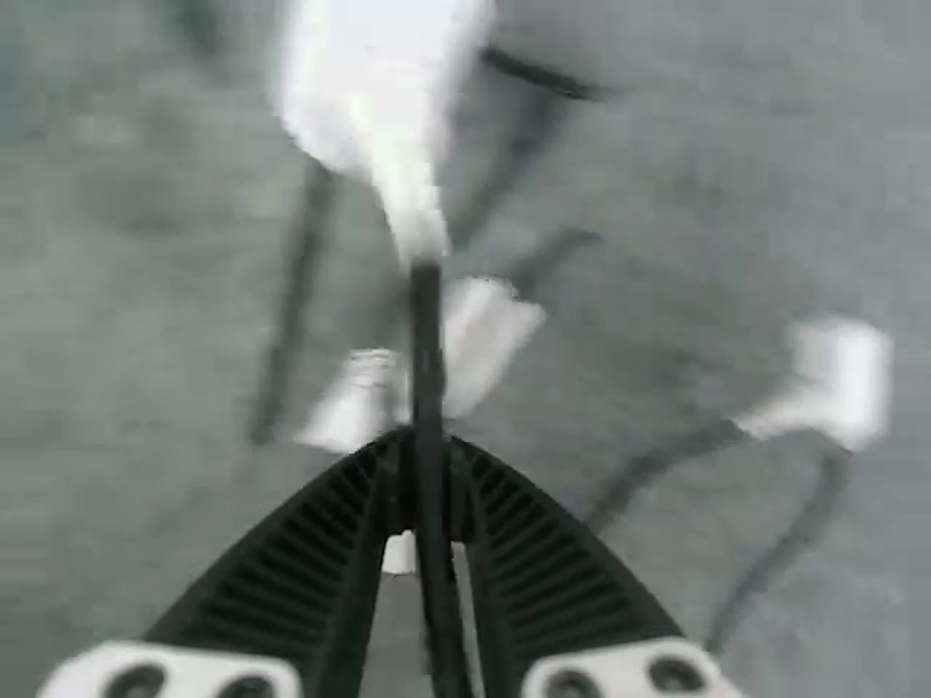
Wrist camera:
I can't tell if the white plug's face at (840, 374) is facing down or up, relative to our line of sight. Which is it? down
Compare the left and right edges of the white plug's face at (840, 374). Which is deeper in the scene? right
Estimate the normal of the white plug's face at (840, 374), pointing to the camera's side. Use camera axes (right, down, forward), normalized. x=0.24, y=0.14, z=-0.96
